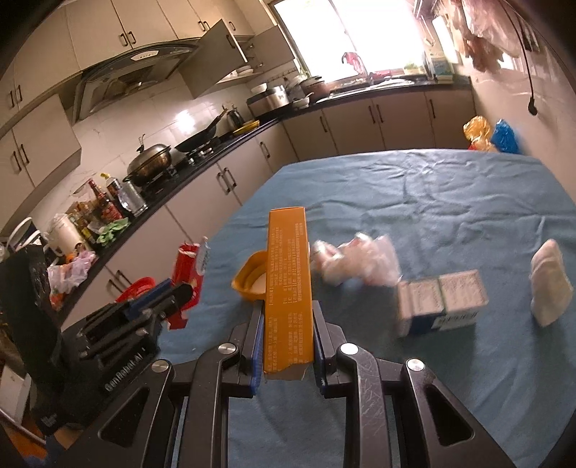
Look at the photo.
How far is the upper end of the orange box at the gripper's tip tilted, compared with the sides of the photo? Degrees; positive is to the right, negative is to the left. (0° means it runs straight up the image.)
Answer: 0
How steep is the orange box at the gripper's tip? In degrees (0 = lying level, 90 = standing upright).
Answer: 10°
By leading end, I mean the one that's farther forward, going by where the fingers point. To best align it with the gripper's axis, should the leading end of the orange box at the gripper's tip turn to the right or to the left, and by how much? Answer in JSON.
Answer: {"turn": "left", "degrees": 1}
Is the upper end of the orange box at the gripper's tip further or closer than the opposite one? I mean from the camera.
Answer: further
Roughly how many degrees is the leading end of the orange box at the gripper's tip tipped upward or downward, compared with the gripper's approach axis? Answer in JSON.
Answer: {"direction": "up", "degrees": 36}
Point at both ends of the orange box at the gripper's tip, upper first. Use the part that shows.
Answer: (288, 207) and (287, 379)
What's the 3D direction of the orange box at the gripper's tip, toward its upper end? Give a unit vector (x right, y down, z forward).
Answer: x=0.00, y=-0.73, z=0.68
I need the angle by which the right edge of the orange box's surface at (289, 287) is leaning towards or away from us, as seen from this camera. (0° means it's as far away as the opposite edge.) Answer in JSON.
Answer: {"direction": "towards", "degrees": 8}
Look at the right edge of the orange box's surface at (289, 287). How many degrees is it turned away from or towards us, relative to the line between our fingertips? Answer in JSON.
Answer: {"direction": "towards", "degrees": 8}
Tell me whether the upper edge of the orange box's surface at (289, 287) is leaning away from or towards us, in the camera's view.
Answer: away
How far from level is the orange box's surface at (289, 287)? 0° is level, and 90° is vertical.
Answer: 18°
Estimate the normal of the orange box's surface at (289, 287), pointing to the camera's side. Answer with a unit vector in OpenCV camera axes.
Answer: x=-0.13, y=-0.68, z=-0.72
